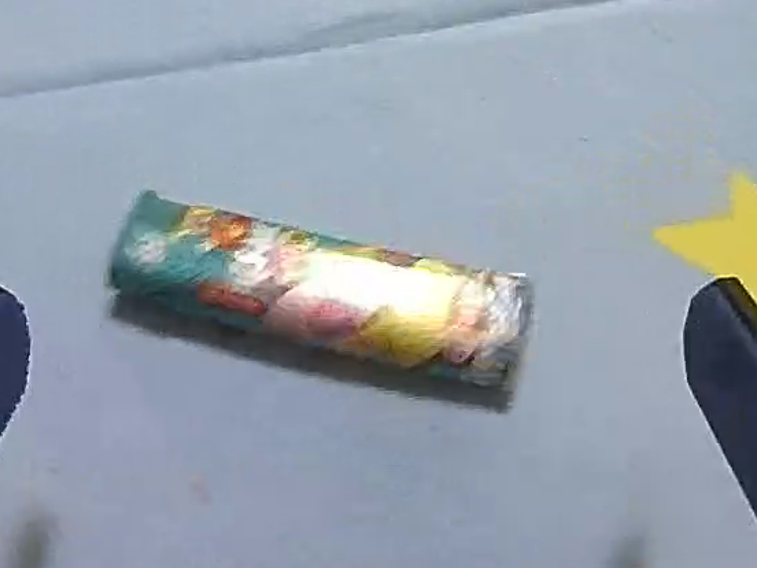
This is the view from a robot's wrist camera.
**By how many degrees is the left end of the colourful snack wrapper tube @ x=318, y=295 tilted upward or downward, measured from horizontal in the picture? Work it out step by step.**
Ends: left x=117, y=233; right x=523, y=347
Result: 16 deg up

